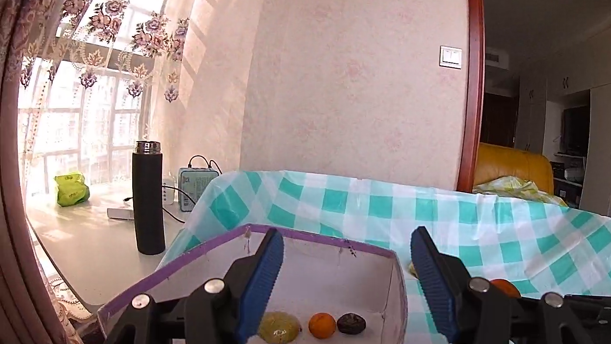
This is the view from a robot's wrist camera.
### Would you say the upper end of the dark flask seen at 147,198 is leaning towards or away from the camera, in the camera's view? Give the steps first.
Ends: upper 147,140; lower 153,255
Axis, lower to upper (right, down, forward): x=0.08, y=-0.99, z=-0.12
Result: towards

